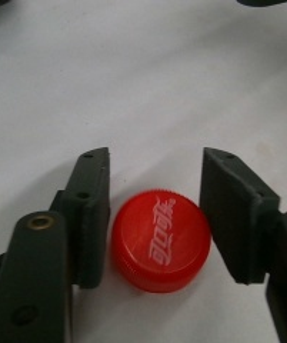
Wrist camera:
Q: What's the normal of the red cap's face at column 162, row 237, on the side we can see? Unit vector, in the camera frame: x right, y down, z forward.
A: [0.22, -0.47, -0.86]
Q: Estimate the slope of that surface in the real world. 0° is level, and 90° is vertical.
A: 8 degrees
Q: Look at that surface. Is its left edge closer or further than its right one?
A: Closer
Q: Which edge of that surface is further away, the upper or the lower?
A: Upper
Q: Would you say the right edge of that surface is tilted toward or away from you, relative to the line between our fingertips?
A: Away
